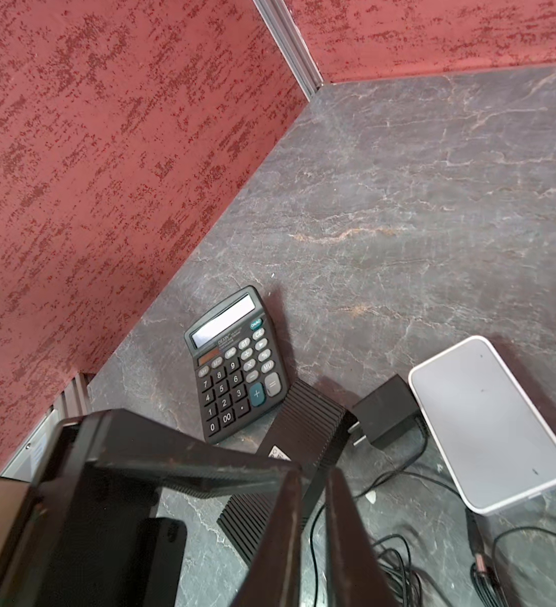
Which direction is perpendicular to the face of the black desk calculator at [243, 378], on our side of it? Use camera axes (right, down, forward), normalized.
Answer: x=-0.54, y=-0.38, z=-0.75
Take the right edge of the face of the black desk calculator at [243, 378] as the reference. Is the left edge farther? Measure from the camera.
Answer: yes
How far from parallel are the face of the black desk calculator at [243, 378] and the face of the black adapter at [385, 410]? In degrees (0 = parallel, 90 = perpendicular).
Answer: 10°
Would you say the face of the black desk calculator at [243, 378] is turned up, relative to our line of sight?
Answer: yes
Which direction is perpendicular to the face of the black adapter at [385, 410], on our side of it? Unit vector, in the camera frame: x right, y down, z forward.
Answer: x=-0.60, y=-0.50, z=-0.63
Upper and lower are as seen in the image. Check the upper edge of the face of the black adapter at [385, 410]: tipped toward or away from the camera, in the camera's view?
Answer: away
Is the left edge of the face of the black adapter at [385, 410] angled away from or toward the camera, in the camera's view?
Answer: away
